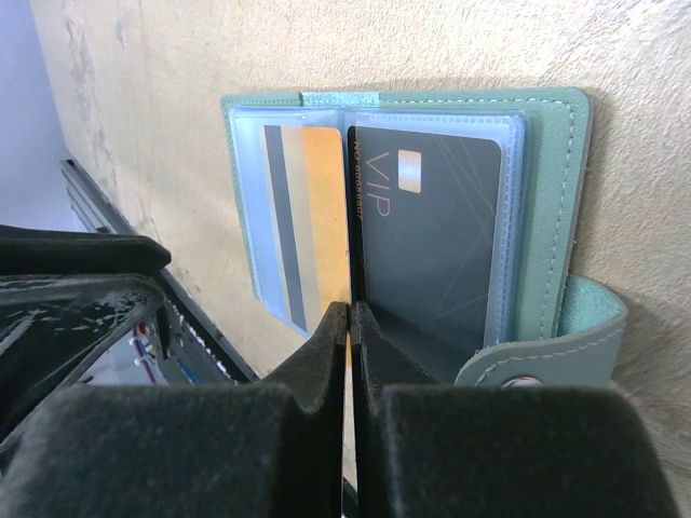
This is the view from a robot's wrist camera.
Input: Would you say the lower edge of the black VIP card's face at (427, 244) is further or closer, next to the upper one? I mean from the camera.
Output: Further.
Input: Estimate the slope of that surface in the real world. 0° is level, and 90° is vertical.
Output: 1 degree.
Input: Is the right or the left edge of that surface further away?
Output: Left.
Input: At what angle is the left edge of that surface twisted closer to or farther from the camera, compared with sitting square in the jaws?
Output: Farther by 48 degrees.
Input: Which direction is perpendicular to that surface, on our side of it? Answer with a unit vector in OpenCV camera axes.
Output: (-0.75, 0.29, -0.59)
